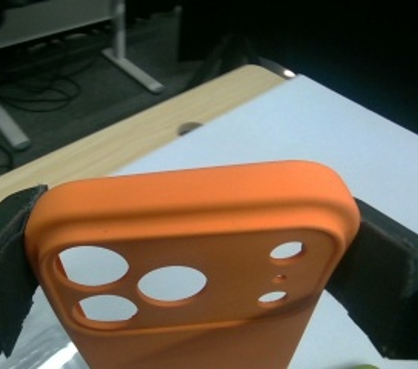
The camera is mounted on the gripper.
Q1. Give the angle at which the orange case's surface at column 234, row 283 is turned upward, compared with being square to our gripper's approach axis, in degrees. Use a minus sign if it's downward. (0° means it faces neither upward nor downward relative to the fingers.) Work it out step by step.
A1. Normal (right, down, forward): [0.14, 0.62, -0.77]
Fingers: [-0.17, -0.30, 0.94]
Result: -21

